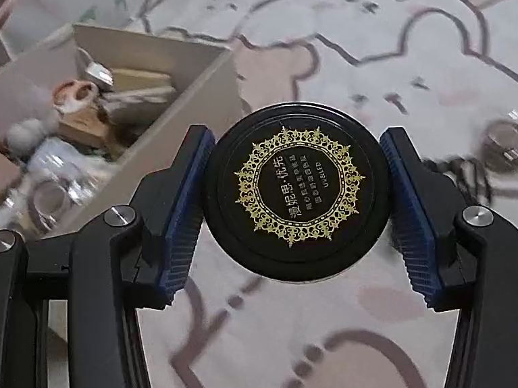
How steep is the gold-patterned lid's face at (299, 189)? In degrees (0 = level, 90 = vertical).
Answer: 29 degrees
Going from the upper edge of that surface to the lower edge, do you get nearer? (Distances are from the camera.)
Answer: Yes
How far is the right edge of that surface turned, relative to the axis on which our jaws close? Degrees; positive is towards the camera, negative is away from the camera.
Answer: 1
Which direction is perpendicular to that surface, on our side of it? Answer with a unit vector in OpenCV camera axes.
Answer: x=-0.10, y=-0.21, z=-0.97
